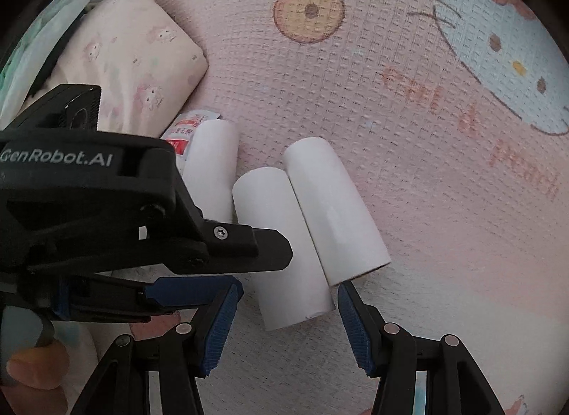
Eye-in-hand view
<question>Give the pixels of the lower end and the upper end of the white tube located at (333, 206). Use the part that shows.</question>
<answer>(362, 275) and (300, 140)</answer>
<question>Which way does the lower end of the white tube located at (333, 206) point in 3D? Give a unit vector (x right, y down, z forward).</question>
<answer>x=0.31, y=0.84, z=-0.44</answer>
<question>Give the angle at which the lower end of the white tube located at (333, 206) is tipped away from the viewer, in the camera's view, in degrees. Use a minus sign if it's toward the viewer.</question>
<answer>-24</answer>
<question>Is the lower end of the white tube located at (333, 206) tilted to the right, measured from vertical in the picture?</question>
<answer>Yes</answer>
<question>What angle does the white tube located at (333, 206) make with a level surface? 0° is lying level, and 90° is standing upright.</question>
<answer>3 degrees</answer>
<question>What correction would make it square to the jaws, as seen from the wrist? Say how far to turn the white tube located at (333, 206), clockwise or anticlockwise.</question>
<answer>Turn it clockwise by 22 degrees</answer>
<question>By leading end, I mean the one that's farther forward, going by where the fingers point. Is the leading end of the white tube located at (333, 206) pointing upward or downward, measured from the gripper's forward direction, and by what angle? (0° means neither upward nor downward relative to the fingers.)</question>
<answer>Upward by 53 degrees</answer>
